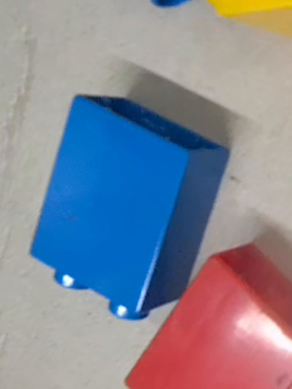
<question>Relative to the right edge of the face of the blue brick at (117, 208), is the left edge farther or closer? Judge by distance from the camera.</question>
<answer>farther</answer>
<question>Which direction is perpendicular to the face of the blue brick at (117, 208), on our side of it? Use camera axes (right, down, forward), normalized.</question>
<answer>x=-0.64, y=0.09, z=-0.77</answer>
